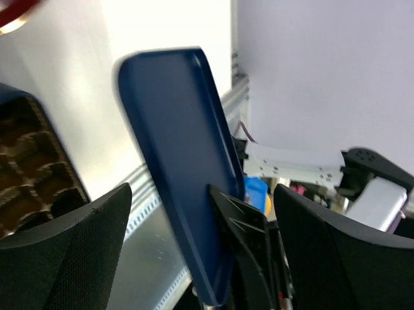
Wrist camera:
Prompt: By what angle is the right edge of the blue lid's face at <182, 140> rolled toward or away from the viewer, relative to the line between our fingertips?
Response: 67° away

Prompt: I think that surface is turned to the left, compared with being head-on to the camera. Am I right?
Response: no

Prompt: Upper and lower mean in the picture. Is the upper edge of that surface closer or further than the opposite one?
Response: further

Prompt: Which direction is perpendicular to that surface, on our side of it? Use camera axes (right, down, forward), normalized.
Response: x=0.93, y=-0.20, z=-0.32

